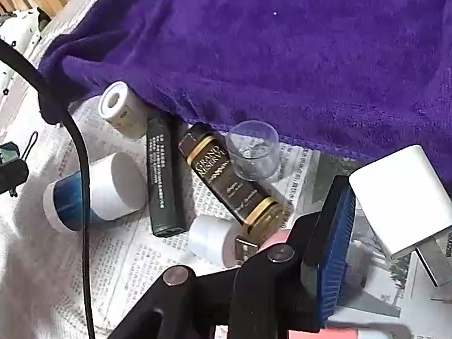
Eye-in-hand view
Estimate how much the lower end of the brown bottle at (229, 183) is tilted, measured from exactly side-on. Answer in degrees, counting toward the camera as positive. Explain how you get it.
Ends: lower (274, 233); upper (187, 130)
Axis, upper to lower (right, down, forward): [0.53, 0.60, -0.60]
Result: 36
